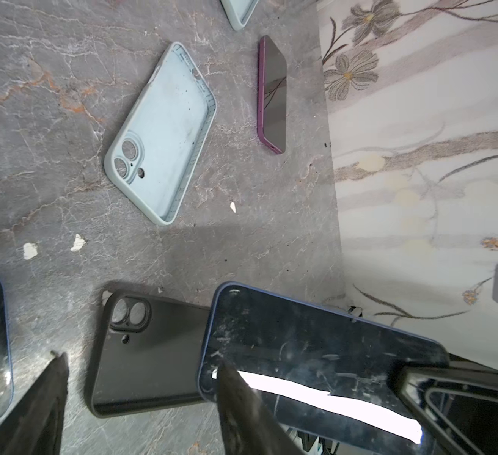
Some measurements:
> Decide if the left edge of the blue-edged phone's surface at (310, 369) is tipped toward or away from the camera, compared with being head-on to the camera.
toward
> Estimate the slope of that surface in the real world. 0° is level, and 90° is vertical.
40 deg
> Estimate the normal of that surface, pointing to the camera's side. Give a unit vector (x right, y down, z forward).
[0.39, -0.02, -0.92]
